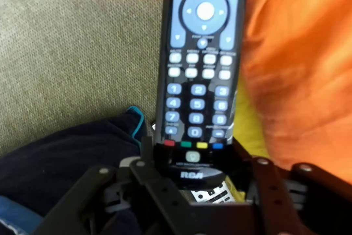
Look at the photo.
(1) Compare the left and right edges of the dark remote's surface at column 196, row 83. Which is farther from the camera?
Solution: Right
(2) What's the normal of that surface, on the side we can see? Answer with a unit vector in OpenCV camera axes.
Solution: [0.08, 0.20, -0.98]
